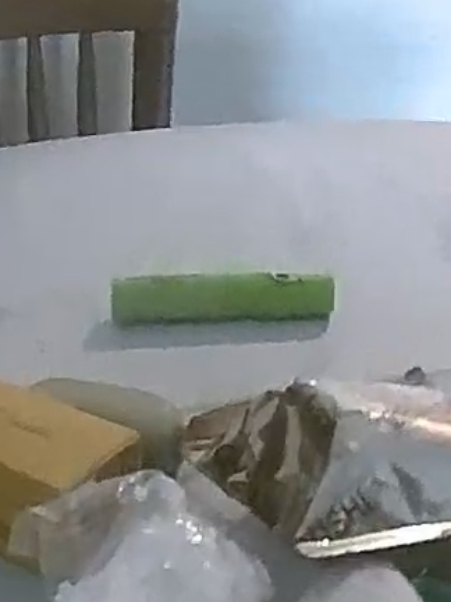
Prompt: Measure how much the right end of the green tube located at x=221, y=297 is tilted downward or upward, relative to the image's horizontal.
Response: 0 deg

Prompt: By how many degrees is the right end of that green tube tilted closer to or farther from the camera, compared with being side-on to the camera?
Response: farther by 6 deg

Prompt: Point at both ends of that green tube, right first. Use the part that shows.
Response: x=333, y=298 and x=110, y=300

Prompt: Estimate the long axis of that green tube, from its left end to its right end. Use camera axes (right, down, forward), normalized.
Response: [0.99, 0.00, 0.11]

